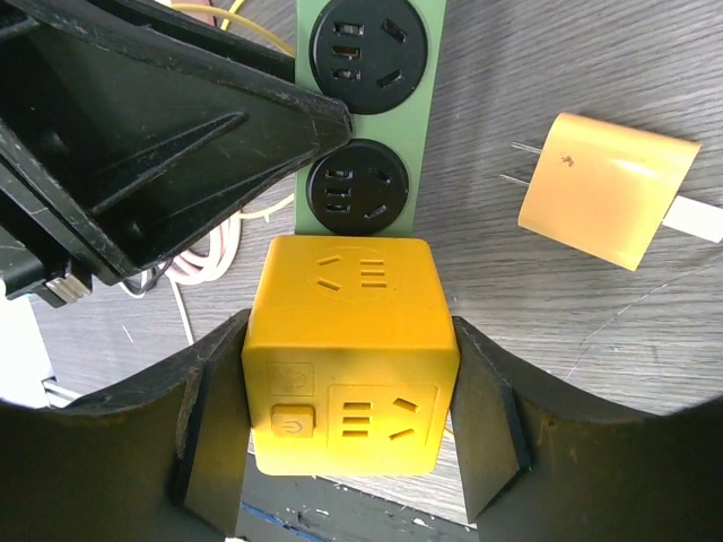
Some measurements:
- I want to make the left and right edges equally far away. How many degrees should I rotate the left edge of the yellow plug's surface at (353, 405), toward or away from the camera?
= turn it away from the camera by 3 deg
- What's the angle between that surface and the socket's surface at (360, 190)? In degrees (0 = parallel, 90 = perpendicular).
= 3 deg
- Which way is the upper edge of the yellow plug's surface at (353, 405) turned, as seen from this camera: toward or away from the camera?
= toward
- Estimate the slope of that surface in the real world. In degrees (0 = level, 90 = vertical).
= 41 deg
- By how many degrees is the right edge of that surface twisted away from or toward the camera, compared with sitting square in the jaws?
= away by 4 deg
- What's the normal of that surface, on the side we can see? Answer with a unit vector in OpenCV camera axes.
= [0.06, 0.46, -0.89]
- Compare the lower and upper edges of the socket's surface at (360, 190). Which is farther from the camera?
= lower
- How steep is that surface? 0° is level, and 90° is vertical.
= 41 deg
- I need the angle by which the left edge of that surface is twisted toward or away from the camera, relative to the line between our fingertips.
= toward by 3 deg
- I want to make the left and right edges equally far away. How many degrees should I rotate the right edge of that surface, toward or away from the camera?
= turn it toward the camera by 2 deg
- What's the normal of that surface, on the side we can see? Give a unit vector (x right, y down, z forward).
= [0.04, 0.51, -0.86]
